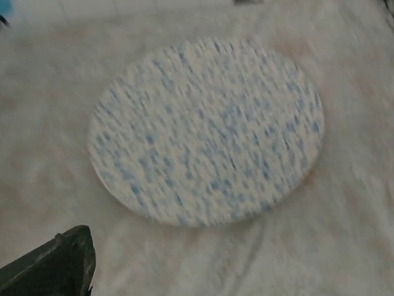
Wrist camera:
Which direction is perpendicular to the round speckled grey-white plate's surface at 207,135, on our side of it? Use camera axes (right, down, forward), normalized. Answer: [-0.15, -0.56, -0.82]
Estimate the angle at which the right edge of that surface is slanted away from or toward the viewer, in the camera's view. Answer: toward by 9°
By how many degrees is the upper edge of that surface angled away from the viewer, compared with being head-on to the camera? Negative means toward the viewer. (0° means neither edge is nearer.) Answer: 36
